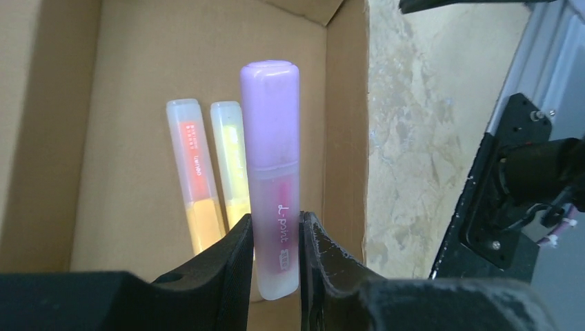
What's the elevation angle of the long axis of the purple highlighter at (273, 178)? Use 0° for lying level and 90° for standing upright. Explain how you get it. Ends: upper (268, 60); lower (277, 299)
Axis, lower to upper (right, down, forward): (-0.01, -0.94, -0.35)
Up: (0.34, -0.12, -0.93)
Result: 26 degrees
